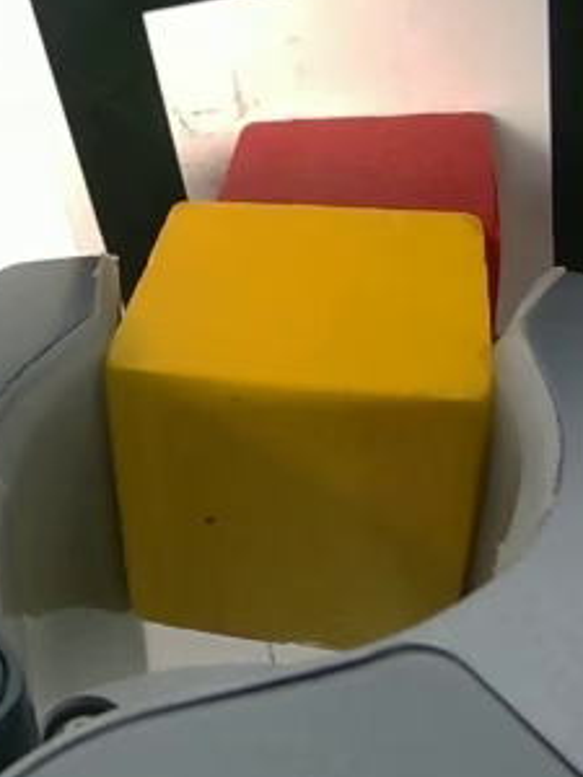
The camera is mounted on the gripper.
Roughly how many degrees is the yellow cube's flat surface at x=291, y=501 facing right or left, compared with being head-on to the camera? 9 degrees left
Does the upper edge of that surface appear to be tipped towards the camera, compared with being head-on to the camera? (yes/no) yes
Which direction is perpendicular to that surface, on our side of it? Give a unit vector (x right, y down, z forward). [-0.12, 0.54, -0.84]
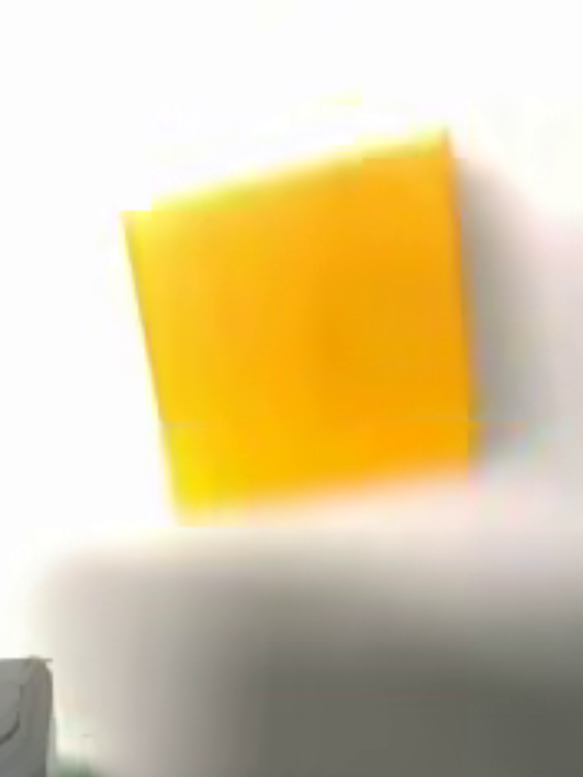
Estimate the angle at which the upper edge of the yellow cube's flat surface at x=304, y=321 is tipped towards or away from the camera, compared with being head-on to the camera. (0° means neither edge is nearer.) 5 degrees towards the camera
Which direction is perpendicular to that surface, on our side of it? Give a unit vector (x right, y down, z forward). [0.03, 0.13, -0.99]
